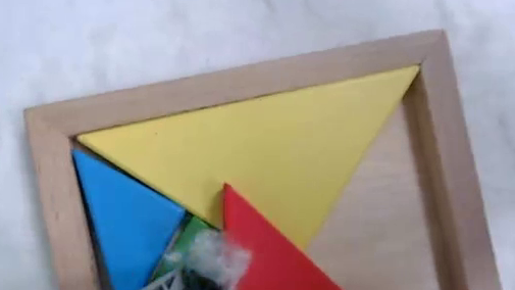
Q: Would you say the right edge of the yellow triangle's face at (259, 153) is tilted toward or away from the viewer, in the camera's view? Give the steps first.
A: Normal (right, down, forward): [0.14, -0.13, -0.98]
Result: Away from the viewer
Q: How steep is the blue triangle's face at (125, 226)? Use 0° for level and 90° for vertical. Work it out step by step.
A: Normal (right, down, forward): [0.13, -0.14, -0.98]
Up: [0.14, -0.15, -0.98]
Result: 1 deg
